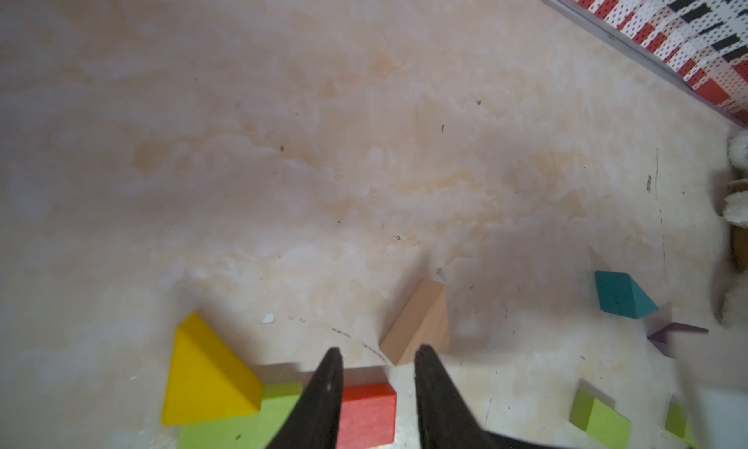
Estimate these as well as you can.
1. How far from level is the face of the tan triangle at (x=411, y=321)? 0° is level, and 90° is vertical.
74°.
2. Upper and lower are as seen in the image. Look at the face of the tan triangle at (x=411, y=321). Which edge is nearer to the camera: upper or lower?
Lower.
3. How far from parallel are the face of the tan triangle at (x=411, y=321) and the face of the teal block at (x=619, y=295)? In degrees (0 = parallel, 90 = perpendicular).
54°.
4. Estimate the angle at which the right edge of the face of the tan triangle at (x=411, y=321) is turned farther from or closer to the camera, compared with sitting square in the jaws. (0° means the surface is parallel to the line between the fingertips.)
Closer by 35°.
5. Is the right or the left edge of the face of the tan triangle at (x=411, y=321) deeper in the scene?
Left.
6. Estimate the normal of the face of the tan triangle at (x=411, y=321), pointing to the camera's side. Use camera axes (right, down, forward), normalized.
(-0.58, -0.67, -0.47)
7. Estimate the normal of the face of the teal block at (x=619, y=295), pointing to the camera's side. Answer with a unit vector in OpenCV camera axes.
(-0.92, 0.16, -0.35)
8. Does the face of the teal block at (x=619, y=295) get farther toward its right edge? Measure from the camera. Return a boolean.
False
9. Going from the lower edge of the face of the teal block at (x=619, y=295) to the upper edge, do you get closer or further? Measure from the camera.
Closer.
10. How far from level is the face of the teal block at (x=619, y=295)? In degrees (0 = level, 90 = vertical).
89°.
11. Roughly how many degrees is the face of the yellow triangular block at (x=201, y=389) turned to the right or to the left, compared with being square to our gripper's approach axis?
Right by 21°.
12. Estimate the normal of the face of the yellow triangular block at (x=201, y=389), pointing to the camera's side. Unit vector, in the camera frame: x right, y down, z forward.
(0.29, -0.06, -0.96)
